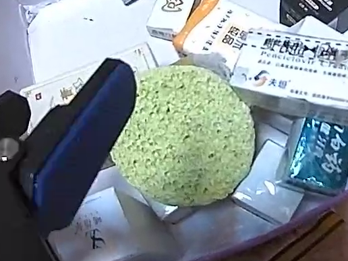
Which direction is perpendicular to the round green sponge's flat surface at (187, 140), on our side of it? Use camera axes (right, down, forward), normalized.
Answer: (-0.13, 0.14, -0.98)
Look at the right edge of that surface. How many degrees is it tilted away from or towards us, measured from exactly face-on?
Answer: Towards us by 6 deg
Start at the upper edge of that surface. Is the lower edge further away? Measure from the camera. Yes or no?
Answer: Yes
